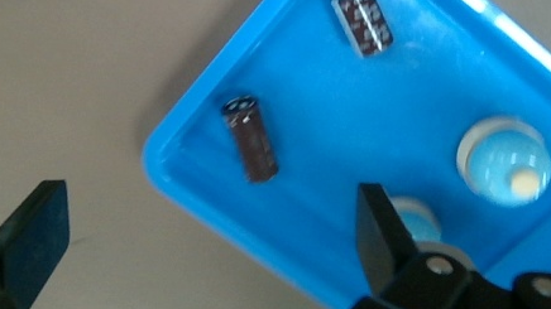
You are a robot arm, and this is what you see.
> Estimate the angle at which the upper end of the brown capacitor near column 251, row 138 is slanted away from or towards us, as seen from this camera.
23° towards
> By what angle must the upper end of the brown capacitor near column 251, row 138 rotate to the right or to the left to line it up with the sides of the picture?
turn it 18° right
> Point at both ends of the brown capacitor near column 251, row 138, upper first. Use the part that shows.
column 238, row 97 and column 264, row 180
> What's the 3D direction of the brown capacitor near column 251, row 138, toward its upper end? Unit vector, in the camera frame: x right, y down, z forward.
[-0.27, -0.86, -0.43]
